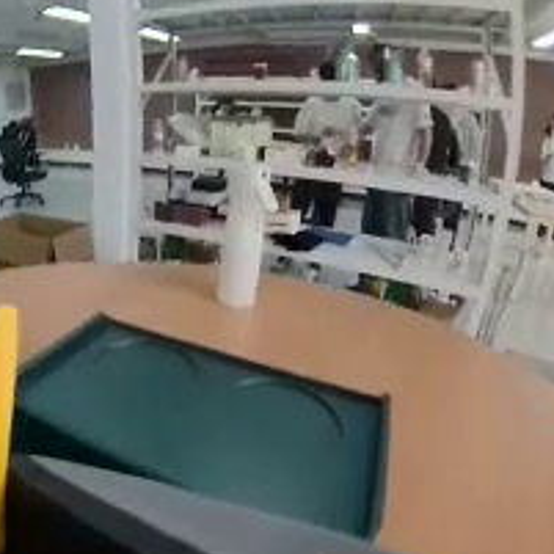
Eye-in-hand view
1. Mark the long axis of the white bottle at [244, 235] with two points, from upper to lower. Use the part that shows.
[253, 164] and [233, 306]
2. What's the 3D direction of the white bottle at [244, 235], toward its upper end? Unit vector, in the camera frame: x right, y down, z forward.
[0.18, -0.93, -0.33]
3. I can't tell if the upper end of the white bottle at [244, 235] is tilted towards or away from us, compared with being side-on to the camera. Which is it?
Towards us.
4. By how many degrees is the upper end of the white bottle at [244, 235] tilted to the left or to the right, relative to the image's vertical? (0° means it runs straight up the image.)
To the right by 8 degrees.
